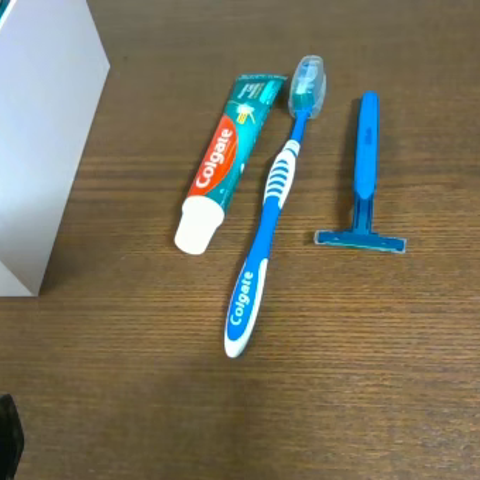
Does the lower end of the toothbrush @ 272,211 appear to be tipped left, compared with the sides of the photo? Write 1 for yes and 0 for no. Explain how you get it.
Ends: lower 228,356; upper 319,56
Result: 1
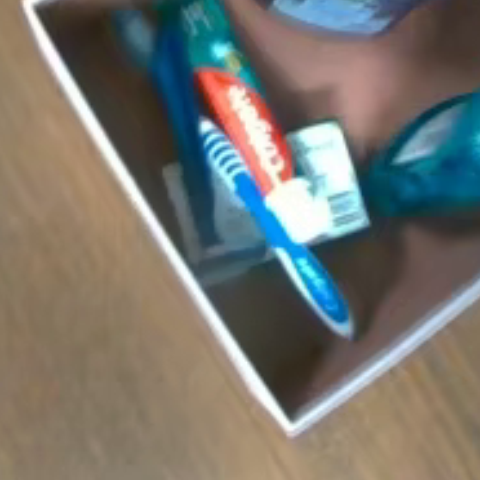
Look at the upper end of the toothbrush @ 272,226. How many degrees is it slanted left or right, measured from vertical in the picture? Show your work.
Ends: upper 196,122; lower 352,336
Result: 36 degrees left
